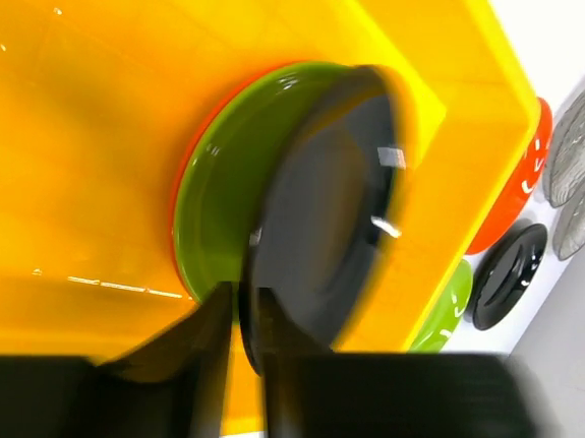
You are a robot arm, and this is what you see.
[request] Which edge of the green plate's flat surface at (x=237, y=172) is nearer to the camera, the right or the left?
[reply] the left edge
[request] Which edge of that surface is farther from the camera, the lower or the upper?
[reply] the lower edge
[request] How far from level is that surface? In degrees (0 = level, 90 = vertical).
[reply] 3 degrees
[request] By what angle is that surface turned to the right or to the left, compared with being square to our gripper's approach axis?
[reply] to the right by 37 degrees
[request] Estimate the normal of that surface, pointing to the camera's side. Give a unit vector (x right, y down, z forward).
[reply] (0.63, 0.40, -0.66)
